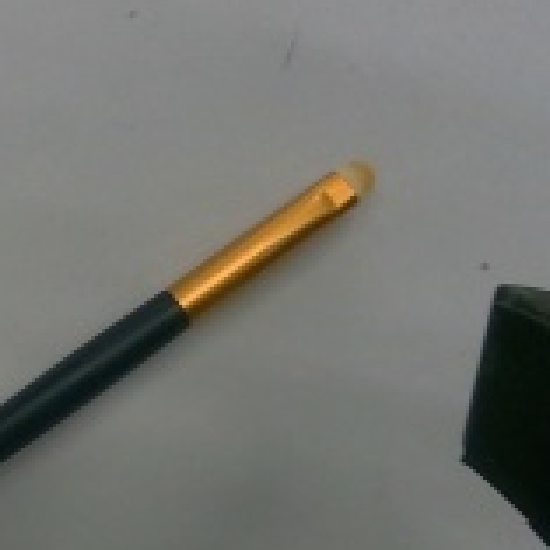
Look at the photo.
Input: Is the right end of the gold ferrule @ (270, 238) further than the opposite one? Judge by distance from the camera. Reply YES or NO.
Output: YES
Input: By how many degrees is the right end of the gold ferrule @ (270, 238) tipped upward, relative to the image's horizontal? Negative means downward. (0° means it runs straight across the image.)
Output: 35
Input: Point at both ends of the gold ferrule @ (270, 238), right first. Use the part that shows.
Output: (368, 168) and (178, 304)
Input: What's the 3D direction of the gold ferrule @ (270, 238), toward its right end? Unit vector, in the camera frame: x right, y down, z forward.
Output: (0.76, -0.56, 0.34)
